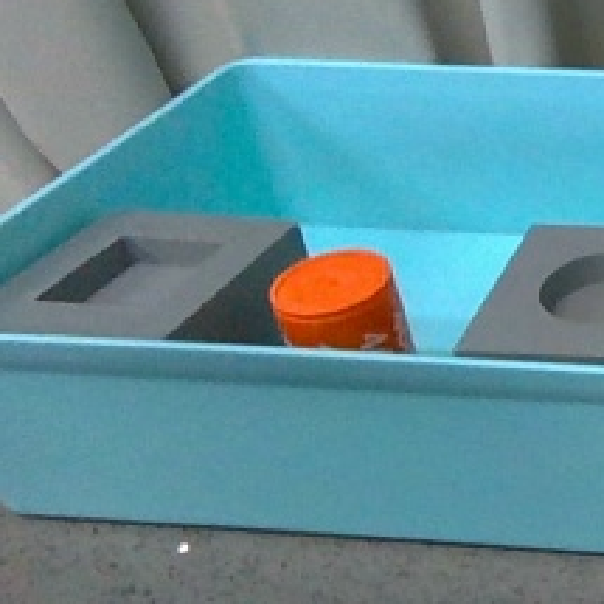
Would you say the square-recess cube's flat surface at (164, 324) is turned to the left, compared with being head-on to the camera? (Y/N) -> Y
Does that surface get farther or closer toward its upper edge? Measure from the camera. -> Farther.
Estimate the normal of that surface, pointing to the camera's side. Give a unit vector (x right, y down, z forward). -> x=-0.25, y=-0.83, z=-0.50
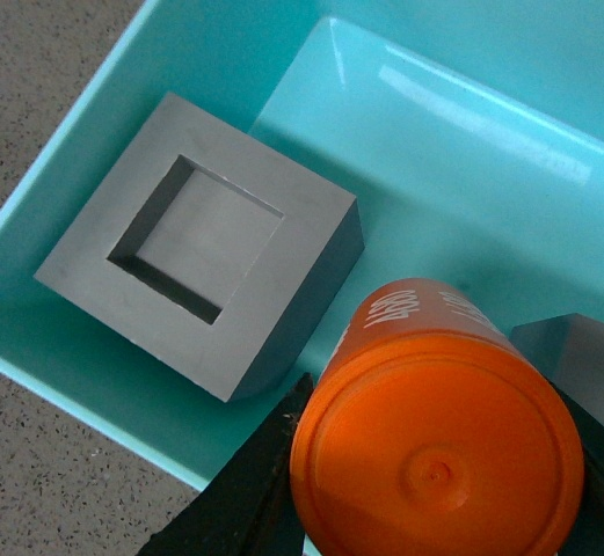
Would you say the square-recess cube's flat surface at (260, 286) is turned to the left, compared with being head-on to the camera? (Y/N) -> Y
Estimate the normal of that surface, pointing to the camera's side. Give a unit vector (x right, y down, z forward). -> x=-0.17, y=-0.19, z=-0.97
